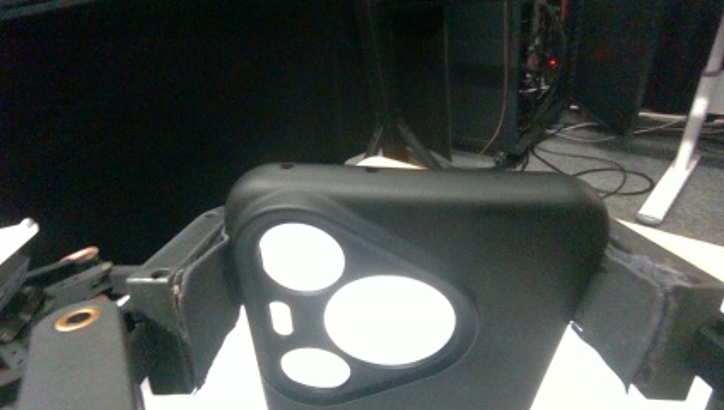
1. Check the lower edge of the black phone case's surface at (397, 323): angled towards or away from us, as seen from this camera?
away
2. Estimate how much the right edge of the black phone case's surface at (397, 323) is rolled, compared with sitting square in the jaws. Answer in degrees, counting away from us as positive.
-3
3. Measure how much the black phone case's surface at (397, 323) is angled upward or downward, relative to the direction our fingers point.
down by 6°
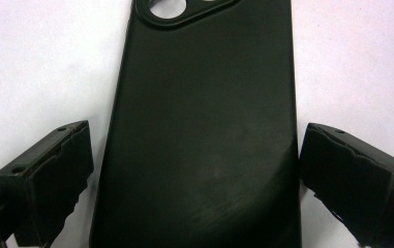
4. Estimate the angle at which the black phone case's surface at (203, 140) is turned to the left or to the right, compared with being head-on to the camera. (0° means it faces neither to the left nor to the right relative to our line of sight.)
right by 7°
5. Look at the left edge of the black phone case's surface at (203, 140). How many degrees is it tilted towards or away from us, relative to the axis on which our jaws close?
0°
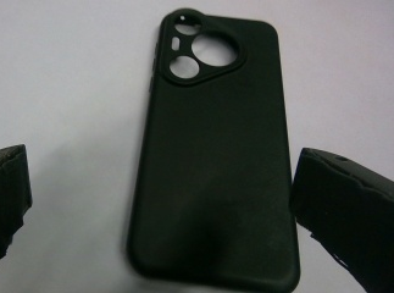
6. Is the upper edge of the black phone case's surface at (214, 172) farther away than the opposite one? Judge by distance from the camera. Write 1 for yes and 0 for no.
1
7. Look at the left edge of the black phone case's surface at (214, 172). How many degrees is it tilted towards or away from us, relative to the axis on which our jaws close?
0°
